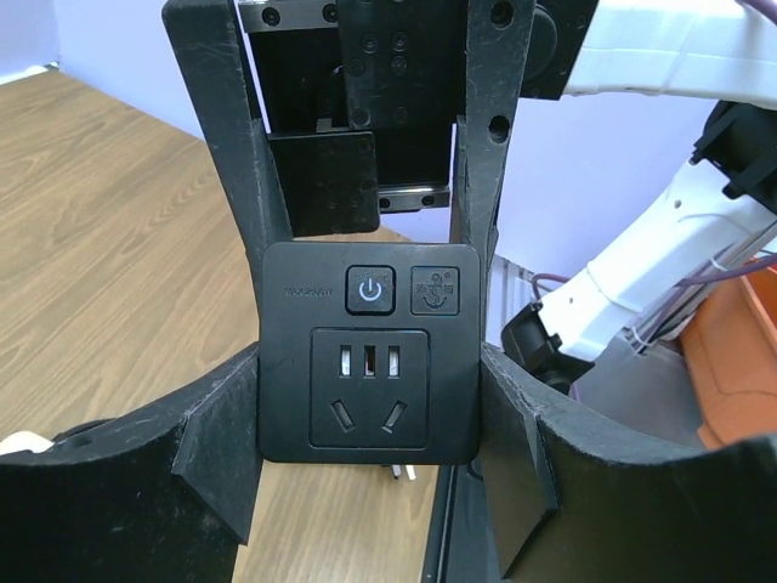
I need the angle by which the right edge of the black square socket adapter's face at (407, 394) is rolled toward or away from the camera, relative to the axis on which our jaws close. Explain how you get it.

Normal (right, down, forward): [0.01, -0.06, -1.00]
Line between the fingertips: [1.00, -0.01, -0.01]
Result: Away by 1 degree

